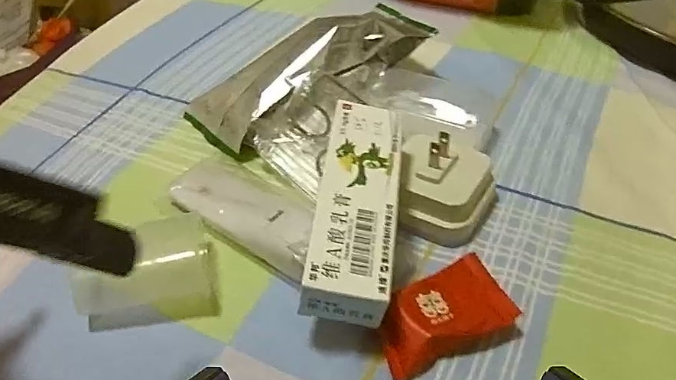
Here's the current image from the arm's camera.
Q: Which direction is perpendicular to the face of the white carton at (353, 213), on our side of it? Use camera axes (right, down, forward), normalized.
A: (0.14, -0.65, -0.75)
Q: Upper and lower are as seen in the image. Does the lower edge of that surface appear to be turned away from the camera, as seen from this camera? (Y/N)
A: N
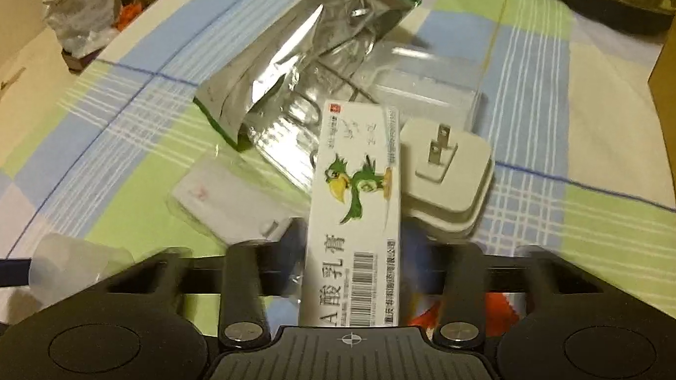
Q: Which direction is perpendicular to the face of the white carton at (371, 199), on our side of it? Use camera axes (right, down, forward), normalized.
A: (0.07, -0.44, -0.90)
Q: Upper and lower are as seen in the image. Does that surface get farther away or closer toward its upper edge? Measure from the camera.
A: farther away
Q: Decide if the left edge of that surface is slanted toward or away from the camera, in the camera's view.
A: toward
